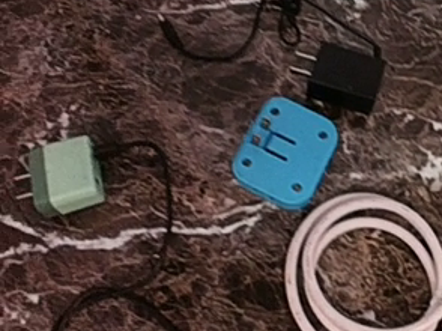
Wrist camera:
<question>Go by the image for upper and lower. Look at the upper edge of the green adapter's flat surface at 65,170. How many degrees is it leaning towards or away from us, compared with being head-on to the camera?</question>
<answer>20° away</answer>
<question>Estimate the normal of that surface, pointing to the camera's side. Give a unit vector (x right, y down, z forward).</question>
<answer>[-0.02, -0.33, -0.94]</answer>
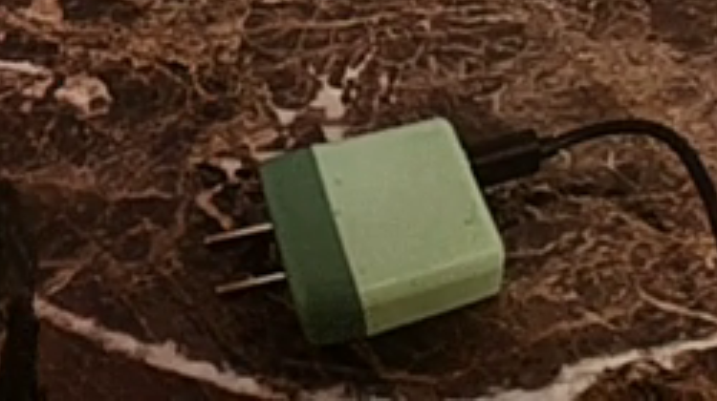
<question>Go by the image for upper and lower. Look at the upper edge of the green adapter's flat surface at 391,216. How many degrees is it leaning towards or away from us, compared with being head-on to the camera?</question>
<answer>27° away</answer>
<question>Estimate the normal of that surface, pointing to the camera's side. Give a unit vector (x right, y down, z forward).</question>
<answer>[-0.01, -0.46, -0.89]</answer>
